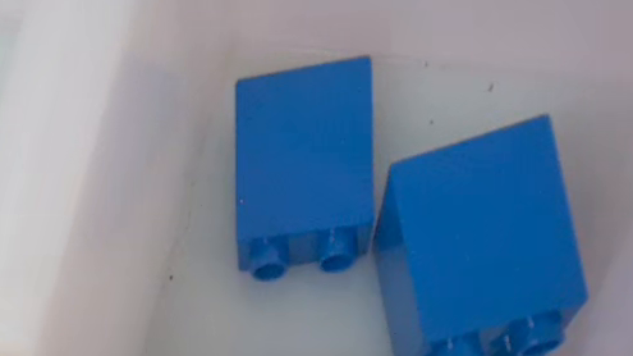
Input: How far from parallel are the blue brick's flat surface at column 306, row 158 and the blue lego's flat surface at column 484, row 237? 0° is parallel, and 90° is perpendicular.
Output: 3 degrees
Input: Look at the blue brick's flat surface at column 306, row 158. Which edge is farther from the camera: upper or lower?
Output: upper
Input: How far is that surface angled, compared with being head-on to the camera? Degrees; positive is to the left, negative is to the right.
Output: 3
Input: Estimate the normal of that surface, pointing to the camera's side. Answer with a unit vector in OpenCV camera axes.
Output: [-0.04, -0.47, -0.88]
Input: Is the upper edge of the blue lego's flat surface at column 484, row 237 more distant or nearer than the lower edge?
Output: more distant
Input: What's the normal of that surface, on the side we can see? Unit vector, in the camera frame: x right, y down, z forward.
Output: [0.01, -0.50, -0.87]
